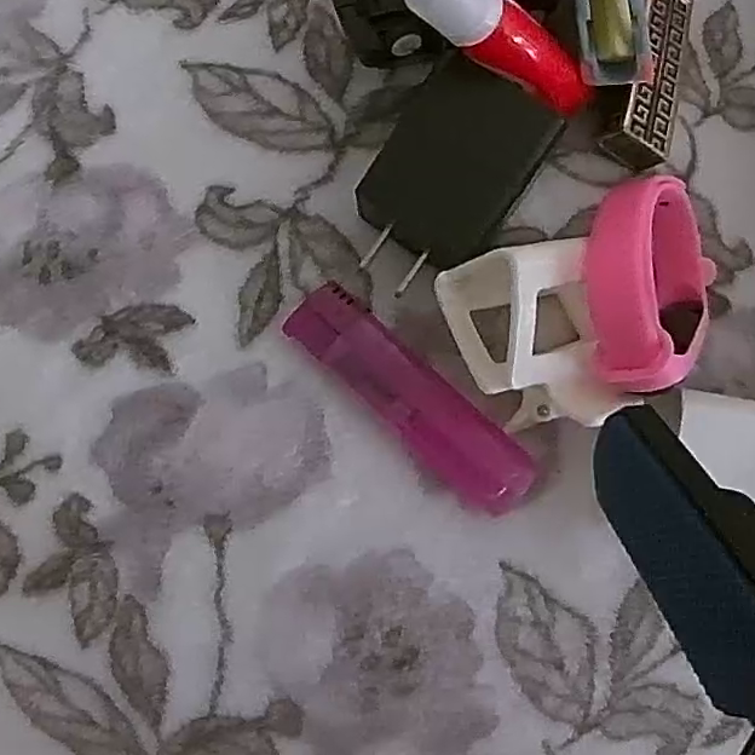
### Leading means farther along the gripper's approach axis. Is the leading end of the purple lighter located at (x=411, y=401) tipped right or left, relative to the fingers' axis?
left

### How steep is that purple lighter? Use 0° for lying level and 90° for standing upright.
3°

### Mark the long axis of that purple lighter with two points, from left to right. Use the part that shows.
(x=306, y=296) and (x=517, y=505)

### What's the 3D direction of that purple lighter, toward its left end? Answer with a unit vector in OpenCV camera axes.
x=-0.70, y=-0.71, z=0.04

